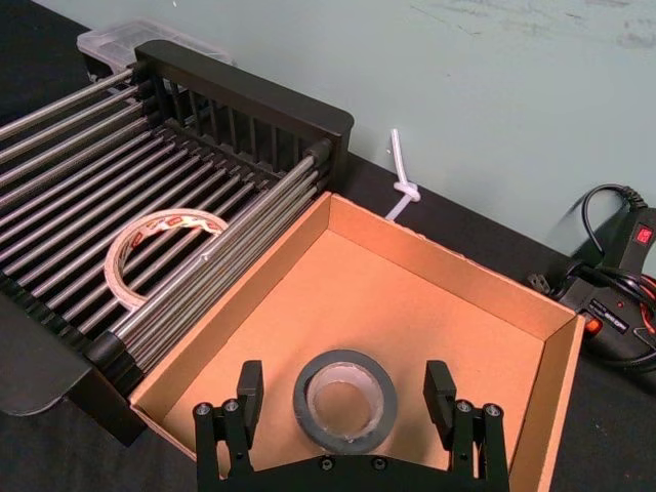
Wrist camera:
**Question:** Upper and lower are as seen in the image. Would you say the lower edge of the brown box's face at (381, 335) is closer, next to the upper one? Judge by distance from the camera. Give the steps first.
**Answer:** Normal (right, down, forward): x=0.07, y=-0.65, z=-0.76
Result: yes

